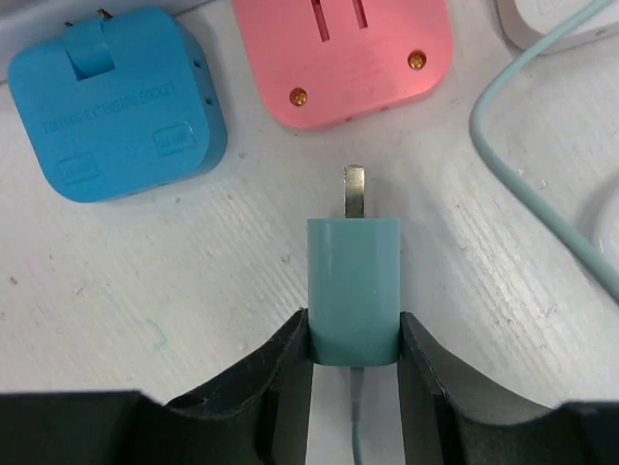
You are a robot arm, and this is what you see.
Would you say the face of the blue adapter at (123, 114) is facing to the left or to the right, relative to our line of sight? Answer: left
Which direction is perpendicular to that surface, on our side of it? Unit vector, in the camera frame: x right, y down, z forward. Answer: (-0.19, 0.06, -0.98)
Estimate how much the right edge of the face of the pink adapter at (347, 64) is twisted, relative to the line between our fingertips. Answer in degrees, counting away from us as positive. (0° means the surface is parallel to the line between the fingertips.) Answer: -3
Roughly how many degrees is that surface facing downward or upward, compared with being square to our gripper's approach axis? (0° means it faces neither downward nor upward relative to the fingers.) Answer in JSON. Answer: {"direction": "up", "degrees": 41}
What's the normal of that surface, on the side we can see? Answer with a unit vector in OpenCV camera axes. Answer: (-0.17, 0.08, -0.98)
